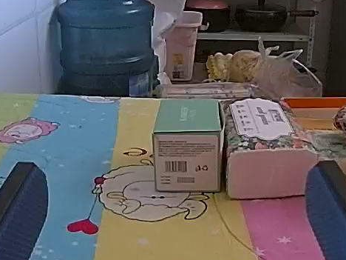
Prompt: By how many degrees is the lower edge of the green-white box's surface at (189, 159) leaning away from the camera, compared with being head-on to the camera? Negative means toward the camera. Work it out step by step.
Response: Normal (right, down, forward): (-0.06, 0.37, -0.93)
Result: 25

